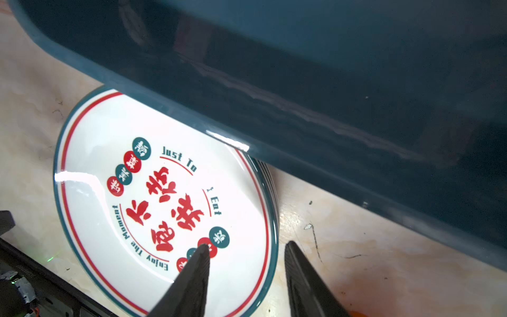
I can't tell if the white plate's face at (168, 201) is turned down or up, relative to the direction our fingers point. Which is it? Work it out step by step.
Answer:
Normal (right, down, forward): (-0.22, 0.25, -0.94)
Fingers: (-0.04, -0.49, 0.87)
Result: Up.
